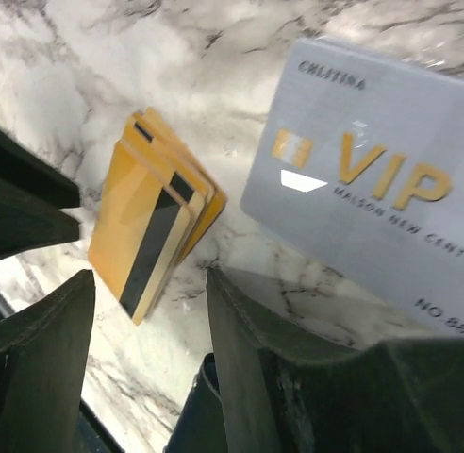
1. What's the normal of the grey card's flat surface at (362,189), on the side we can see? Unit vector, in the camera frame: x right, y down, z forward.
[-0.62, 0.26, -0.74]
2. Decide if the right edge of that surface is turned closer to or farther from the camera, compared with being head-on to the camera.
Closer to the camera.
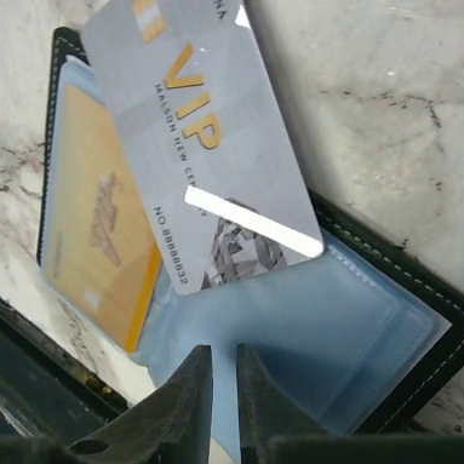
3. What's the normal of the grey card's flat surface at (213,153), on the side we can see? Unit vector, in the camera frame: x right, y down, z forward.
[-0.53, 0.18, -0.83]
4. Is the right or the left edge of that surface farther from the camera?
The left edge.
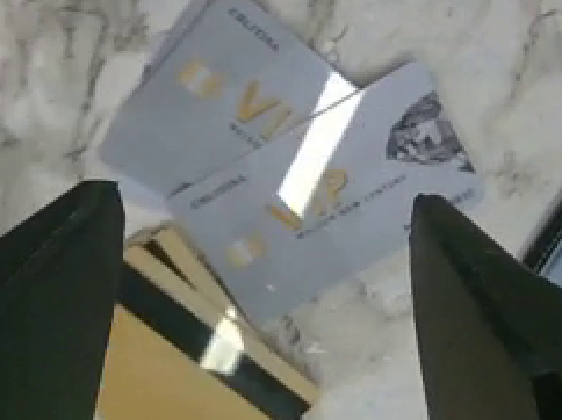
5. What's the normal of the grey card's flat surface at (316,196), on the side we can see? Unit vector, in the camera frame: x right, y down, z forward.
[0.15, 0.41, -0.90]
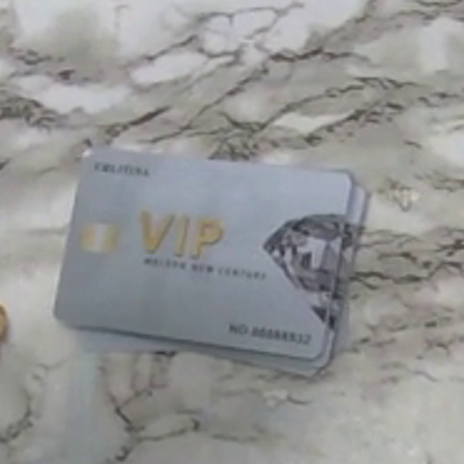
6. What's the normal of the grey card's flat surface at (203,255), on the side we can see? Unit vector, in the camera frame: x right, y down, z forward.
[-0.35, -0.28, -0.89]
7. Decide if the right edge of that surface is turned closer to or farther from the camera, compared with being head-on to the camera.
Closer to the camera.
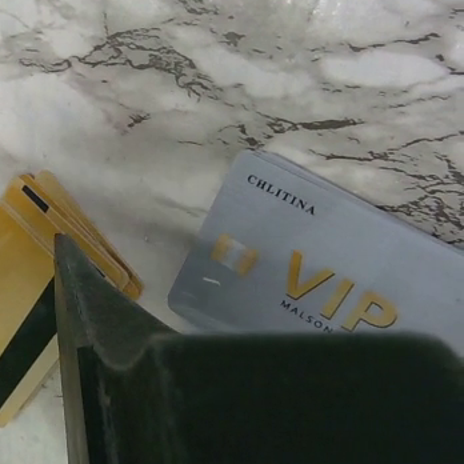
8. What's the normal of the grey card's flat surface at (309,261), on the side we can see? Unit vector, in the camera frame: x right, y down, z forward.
[-0.30, 0.27, -0.91]
